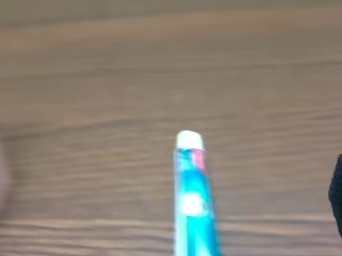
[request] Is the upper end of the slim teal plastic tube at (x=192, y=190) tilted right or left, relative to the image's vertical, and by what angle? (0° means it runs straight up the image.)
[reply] 3° left
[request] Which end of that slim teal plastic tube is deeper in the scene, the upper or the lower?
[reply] upper
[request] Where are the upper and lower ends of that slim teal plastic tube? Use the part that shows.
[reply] (x=189, y=130) and (x=195, y=255)
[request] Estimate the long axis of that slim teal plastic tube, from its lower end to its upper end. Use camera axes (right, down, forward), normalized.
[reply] (0.01, -0.69, 0.72)
